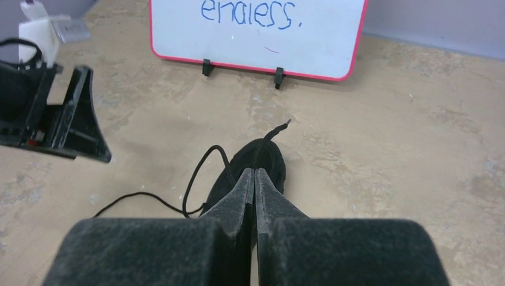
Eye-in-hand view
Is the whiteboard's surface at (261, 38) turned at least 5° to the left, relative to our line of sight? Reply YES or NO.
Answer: YES
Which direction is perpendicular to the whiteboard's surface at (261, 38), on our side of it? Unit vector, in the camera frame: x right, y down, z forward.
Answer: x=-0.26, y=0.31, z=-0.91
